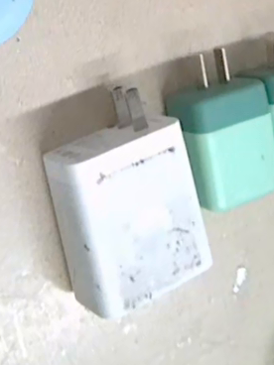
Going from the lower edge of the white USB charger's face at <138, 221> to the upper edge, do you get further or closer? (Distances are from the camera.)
Closer.
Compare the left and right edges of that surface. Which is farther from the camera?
Right.
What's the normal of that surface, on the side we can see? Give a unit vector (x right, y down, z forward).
(0.53, 0.14, -0.84)
